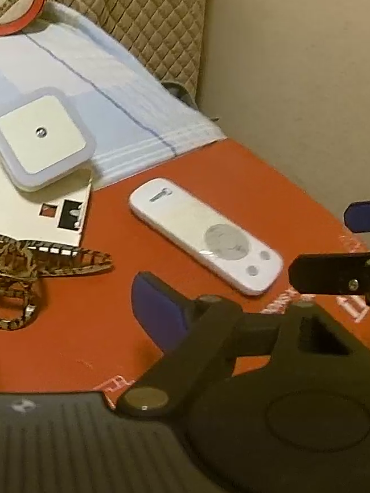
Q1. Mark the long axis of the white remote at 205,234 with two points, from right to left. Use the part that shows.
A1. 272,283 and 137,185

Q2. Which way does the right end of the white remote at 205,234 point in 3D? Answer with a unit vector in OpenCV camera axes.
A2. x=0.77, y=0.57, z=-0.28

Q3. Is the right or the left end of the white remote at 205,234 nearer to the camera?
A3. right

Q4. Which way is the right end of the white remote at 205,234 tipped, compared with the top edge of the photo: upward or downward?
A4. down

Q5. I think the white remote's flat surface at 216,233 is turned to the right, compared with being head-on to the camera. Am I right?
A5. yes

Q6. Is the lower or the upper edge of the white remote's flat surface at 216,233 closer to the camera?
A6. lower

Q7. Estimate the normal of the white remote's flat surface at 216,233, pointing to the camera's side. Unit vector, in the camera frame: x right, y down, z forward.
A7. x=0.24, y=-0.66, z=-0.71

